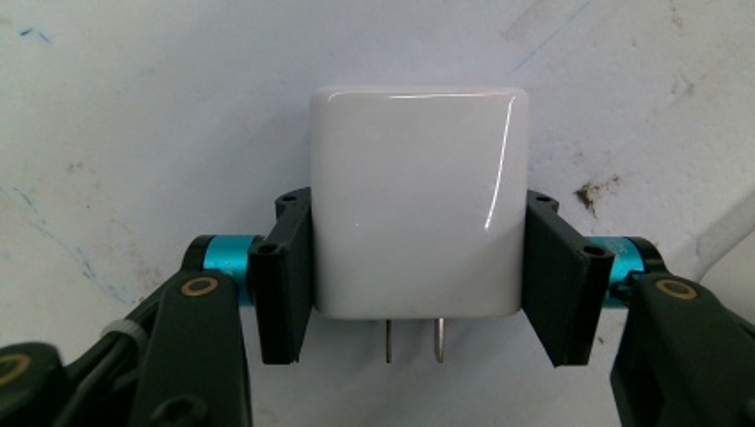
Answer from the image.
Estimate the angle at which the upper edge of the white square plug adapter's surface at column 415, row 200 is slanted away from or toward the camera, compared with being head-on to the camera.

Toward the camera by 6°

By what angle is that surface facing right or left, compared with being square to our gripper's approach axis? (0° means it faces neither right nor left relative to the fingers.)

0°

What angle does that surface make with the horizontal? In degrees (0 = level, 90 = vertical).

3°

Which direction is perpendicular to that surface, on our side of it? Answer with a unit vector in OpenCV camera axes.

(0.01, 0.14, -0.99)

